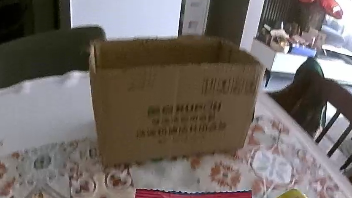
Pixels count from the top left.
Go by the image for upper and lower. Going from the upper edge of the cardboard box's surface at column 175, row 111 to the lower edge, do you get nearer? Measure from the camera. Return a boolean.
False

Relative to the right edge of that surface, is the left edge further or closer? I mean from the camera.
Closer

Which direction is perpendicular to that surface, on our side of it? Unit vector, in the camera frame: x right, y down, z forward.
(0.26, 0.48, -0.84)

